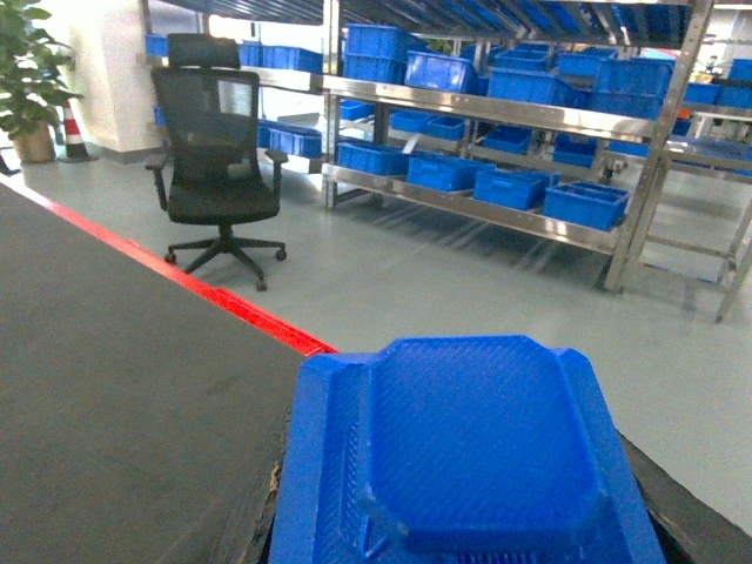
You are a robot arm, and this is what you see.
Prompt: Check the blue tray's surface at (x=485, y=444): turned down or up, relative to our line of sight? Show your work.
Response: Normal (right, down, forward): (0.03, -0.65, -0.76)
Result: Up.

